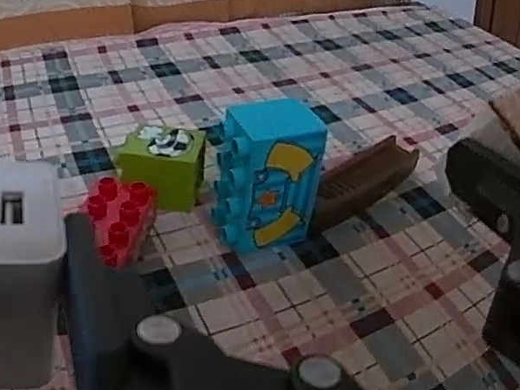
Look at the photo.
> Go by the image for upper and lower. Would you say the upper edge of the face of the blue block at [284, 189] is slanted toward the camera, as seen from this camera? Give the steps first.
Normal (right, down, forward): [0.37, 0.58, -0.72]
Result: Yes
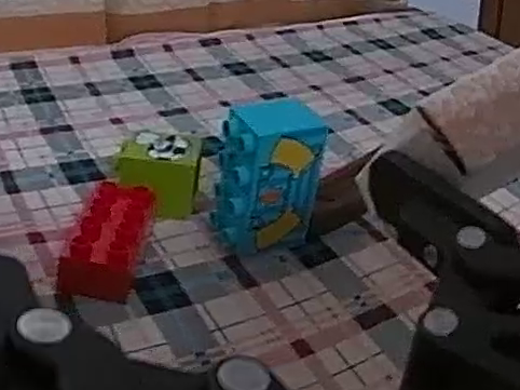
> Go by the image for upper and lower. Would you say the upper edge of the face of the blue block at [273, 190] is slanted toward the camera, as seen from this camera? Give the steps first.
Normal (right, down, forward): [0.42, 0.51, -0.75]
Result: Yes
